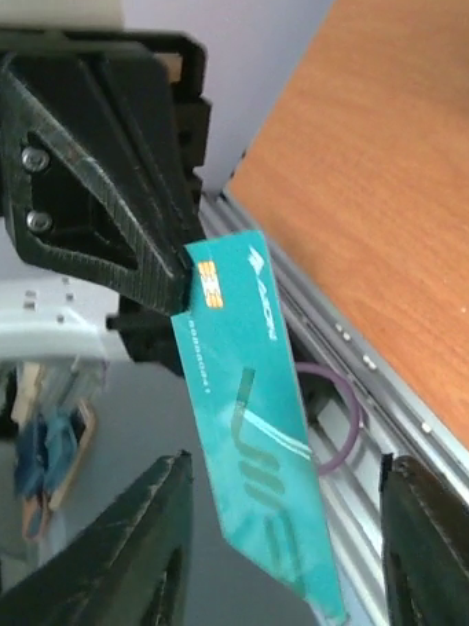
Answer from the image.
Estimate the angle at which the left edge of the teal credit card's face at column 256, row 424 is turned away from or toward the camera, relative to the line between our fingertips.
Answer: 50° away
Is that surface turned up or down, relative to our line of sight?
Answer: Down
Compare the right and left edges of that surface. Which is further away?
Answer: Left
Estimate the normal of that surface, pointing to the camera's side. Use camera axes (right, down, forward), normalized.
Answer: [-0.82, 0.25, -0.52]
